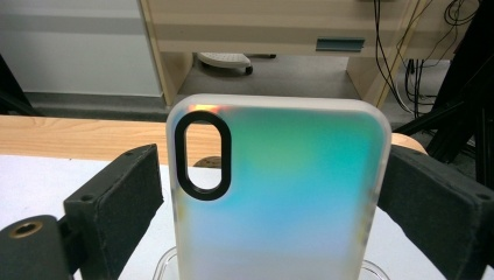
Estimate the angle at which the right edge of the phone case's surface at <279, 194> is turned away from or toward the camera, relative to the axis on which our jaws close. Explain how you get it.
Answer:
Normal (right, down, forward): (-0.05, 0.39, -0.92)
Line between the fingertips: (1.00, 0.01, 0.01)
Result: 3° toward
